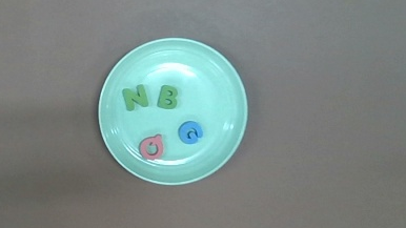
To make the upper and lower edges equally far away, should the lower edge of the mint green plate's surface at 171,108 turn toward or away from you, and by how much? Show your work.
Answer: Normal (right, down, forward): [0.15, 0.13, -0.98]
Result: Turn it 7 degrees toward me.
